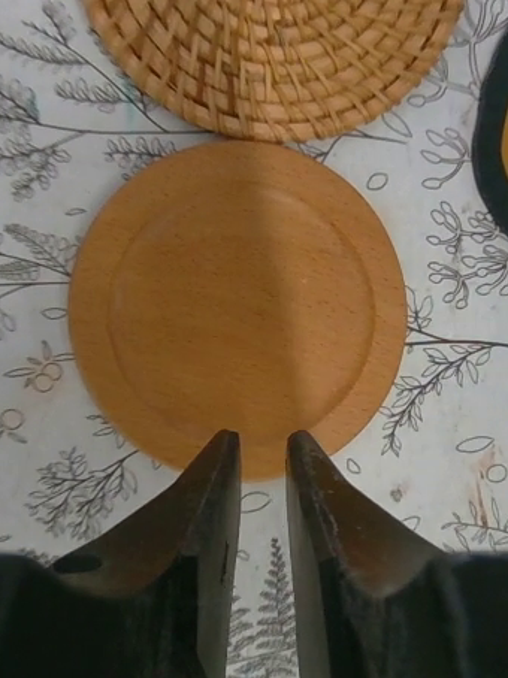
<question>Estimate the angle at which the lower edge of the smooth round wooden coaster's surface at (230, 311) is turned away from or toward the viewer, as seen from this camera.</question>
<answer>0 degrees</answer>
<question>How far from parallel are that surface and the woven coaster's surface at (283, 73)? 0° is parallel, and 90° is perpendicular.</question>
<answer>1 degree</answer>
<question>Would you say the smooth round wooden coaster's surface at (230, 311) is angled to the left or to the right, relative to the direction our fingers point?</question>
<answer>to the right</answer>
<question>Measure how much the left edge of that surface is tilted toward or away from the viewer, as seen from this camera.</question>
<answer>3 degrees toward the viewer</answer>
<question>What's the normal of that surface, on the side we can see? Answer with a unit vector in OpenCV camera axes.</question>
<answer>[0.09, 0.05, -0.99]</answer>
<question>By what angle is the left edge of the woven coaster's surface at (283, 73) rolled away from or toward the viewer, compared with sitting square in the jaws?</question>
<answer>7 degrees toward the viewer</answer>
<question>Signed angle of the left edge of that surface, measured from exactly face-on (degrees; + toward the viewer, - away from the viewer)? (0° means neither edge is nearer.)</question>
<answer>9</answer>
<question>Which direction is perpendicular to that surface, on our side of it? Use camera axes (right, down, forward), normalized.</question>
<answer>[0.10, 0.03, -0.99]</answer>
